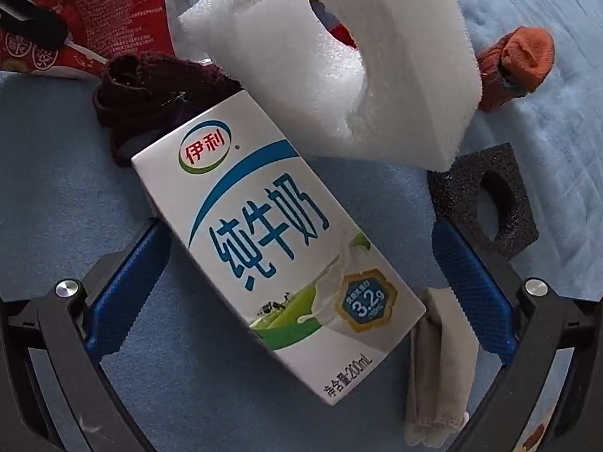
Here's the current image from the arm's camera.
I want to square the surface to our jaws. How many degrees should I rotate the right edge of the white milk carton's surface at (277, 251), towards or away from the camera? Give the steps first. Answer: Normal (right, down, forward): (0.28, -0.14, -0.95)
Line between the fingertips: (1.00, 0.00, 0.01)
Result: Turn it towards the camera by 16 deg
